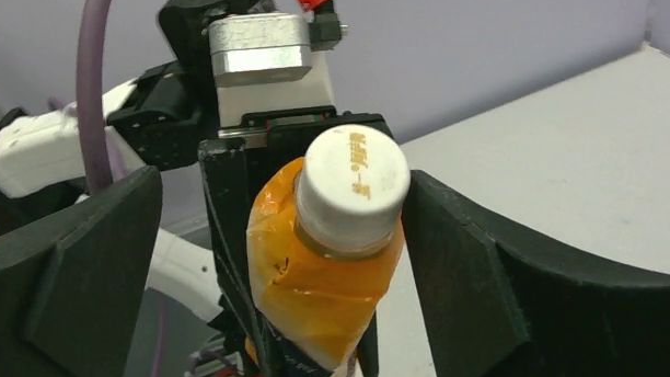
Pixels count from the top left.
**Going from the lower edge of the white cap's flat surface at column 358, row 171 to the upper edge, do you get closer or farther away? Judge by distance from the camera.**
Farther away.

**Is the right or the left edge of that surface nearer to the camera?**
Left.

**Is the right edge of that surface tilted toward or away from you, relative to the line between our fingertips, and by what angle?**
3 degrees away.

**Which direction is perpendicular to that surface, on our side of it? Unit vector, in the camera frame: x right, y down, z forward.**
x=0.13, y=-0.51, z=-0.85

